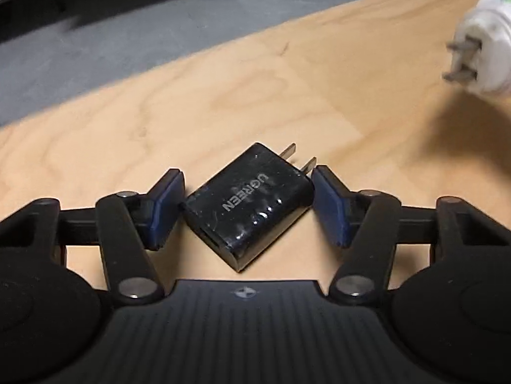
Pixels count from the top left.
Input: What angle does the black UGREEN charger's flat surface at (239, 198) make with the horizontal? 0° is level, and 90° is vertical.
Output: 2 degrees
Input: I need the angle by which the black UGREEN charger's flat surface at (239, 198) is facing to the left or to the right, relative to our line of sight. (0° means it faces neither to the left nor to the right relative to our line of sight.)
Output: left by 5 degrees
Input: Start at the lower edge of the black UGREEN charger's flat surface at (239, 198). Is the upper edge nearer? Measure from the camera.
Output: no
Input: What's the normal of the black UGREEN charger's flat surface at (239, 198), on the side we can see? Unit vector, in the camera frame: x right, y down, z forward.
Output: x=-0.04, y=-0.52, z=-0.85
